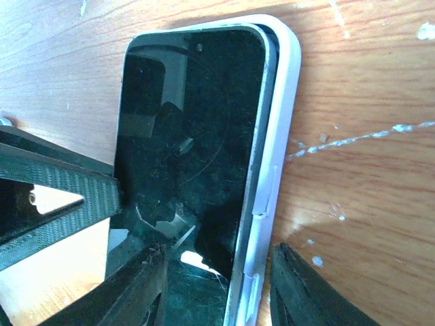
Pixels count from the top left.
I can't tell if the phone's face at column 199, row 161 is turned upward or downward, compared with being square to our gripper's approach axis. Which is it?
up
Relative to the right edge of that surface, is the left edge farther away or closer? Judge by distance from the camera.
farther away
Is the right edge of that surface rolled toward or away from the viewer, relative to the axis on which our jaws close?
toward
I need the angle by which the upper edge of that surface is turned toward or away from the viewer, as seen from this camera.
3 deg toward
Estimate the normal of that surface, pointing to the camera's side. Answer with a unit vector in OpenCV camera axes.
[-0.57, 0.05, -0.82]
